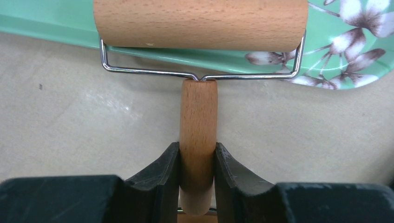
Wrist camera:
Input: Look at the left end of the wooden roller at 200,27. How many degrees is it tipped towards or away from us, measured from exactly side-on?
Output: 2° away
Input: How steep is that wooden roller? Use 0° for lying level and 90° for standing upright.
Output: 1°
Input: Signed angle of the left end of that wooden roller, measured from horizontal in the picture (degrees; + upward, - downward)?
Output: -1
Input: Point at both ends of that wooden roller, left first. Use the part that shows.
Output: 96,29 and 305,27
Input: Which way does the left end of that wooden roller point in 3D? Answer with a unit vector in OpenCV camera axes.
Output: (-1.00, 0.00, 0.05)
